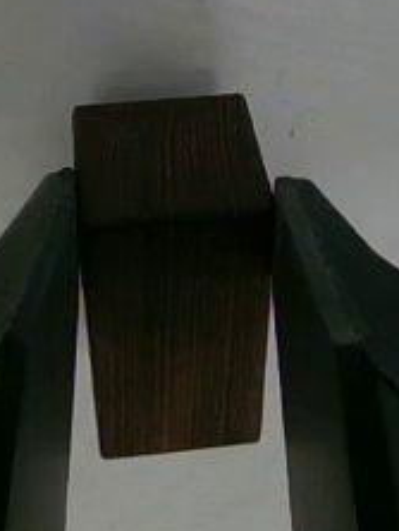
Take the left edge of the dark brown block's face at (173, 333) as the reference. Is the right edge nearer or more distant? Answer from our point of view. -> more distant
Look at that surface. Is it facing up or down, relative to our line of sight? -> down
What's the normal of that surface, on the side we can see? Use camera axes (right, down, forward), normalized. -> [0.18, 0.66, -0.73]
